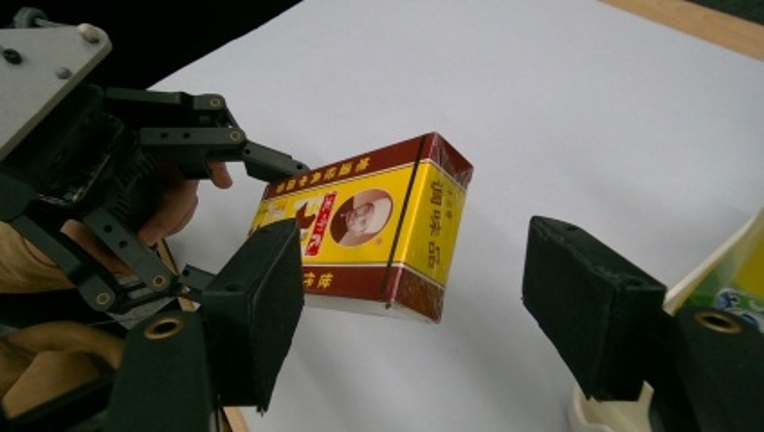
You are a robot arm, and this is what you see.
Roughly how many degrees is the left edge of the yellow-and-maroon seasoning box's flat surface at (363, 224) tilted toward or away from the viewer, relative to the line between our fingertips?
42° away
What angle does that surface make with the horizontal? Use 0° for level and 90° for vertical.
31°
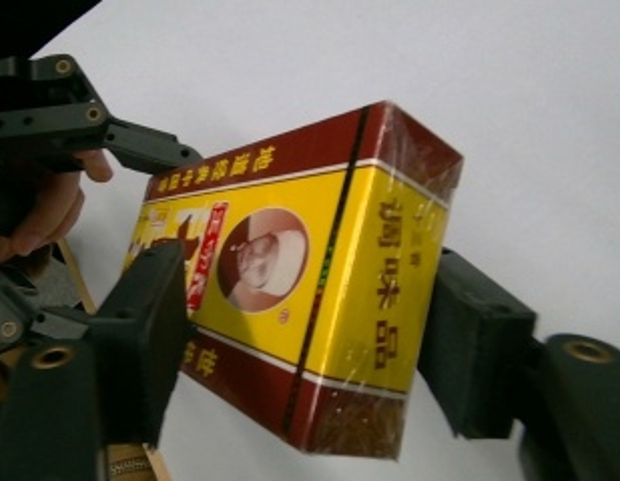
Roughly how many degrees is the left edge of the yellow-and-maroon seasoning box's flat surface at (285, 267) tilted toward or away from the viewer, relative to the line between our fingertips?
52° away
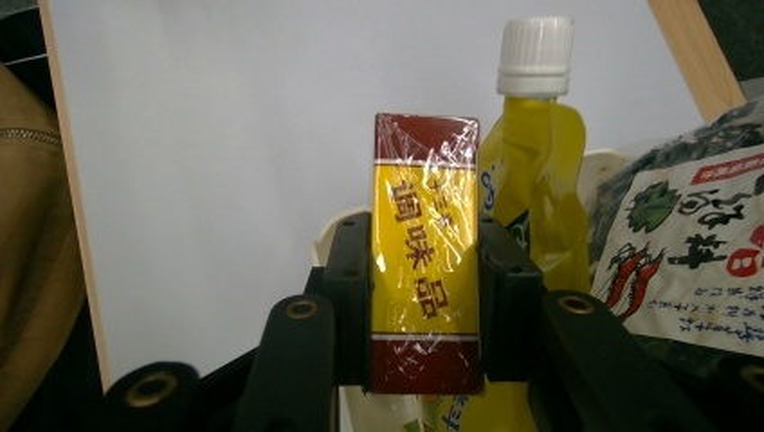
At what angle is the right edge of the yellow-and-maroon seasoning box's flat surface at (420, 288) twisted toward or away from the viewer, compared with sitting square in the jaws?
0°
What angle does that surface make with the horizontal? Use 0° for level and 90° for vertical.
6°
